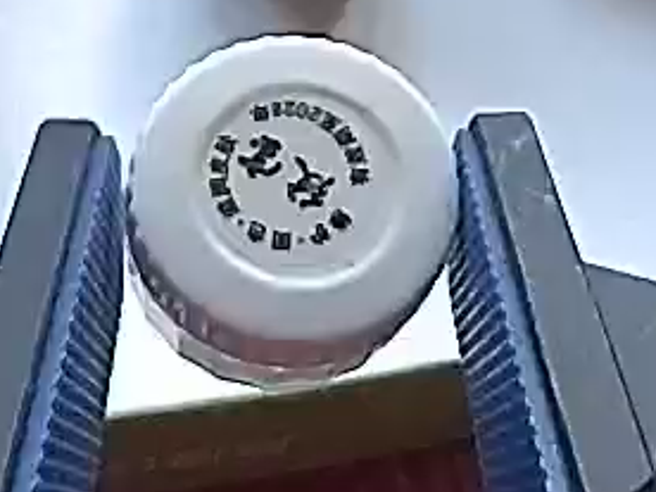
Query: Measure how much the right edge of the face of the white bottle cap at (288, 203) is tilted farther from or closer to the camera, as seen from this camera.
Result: 7 degrees farther
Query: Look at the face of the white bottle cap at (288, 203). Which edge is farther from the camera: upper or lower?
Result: upper
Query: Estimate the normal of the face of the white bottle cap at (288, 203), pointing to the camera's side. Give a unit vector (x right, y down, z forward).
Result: x=0.14, y=-0.29, z=-0.95
